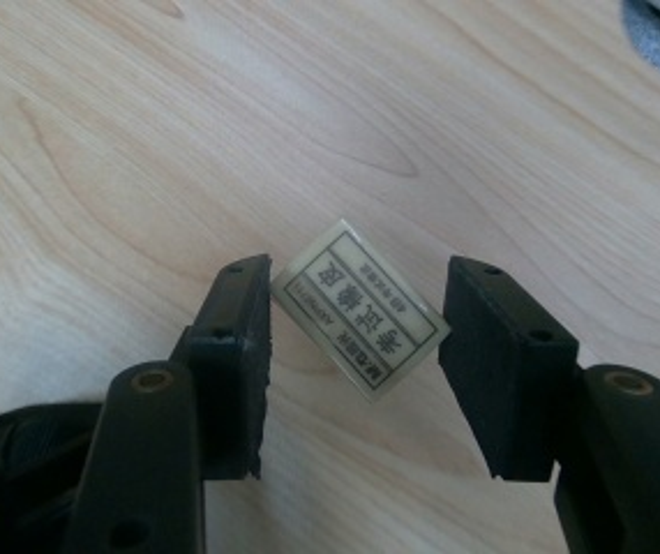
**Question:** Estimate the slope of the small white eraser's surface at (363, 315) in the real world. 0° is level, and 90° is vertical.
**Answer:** 18 deg

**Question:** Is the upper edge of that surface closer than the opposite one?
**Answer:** Yes

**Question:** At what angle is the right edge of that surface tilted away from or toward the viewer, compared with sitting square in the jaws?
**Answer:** 8 deg toward

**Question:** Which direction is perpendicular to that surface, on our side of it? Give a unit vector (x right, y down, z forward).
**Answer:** (-0.10, 0.13, -0.99)

